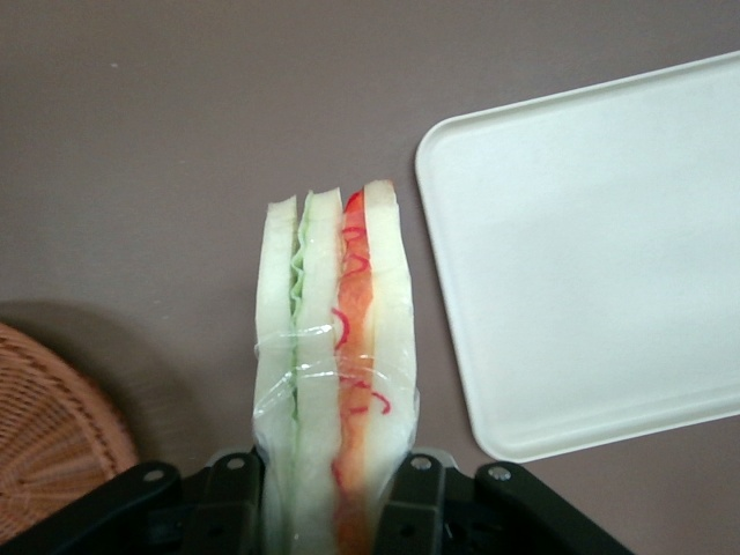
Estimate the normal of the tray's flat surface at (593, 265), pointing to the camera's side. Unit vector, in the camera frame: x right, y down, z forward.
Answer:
x=-0.01, y=0.04, z=-1.00
